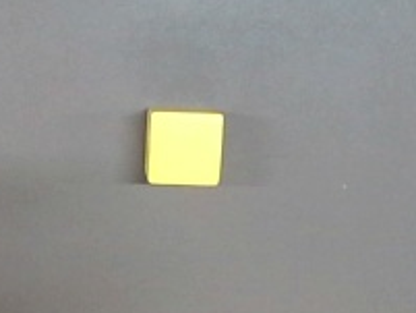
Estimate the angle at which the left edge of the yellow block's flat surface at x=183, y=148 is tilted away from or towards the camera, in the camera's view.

0 deg

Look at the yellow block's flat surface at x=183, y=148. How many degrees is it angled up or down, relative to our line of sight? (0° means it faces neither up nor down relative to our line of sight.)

down by 3 deg

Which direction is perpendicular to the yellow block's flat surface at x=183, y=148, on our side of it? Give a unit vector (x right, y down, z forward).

x=0.02, y=0.07, z=-1.00

